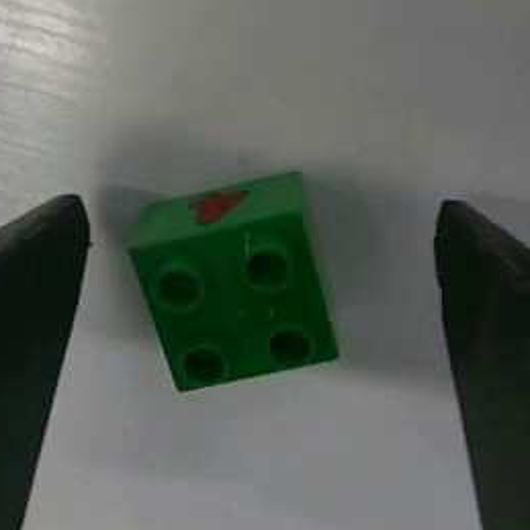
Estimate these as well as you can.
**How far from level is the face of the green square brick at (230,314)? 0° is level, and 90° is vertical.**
3 degrees

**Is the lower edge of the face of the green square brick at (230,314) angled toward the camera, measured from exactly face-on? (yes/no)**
No

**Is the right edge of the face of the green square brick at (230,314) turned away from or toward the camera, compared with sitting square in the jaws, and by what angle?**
Toward the camera by 2 degrees

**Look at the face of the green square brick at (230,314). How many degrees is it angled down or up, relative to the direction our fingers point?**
Up by 31 degrees

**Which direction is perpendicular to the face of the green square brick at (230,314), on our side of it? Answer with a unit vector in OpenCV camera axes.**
(-0.07, 0.49, -0.87)

